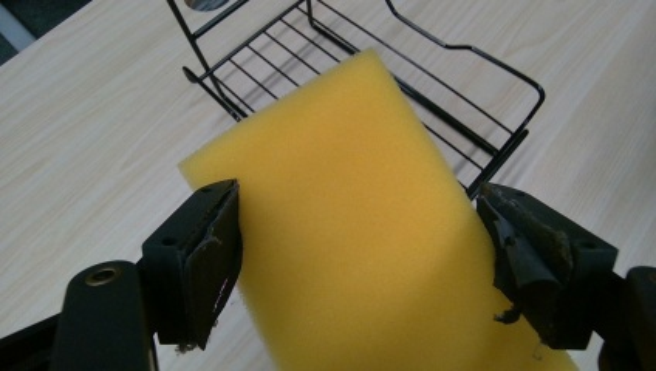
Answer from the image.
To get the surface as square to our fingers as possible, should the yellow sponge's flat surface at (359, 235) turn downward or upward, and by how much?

turn it 32° down

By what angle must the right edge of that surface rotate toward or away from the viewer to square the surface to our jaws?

turn it 3° away from the viewer

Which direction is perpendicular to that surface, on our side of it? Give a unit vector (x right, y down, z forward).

(-0.06, -0.25, -0.97)

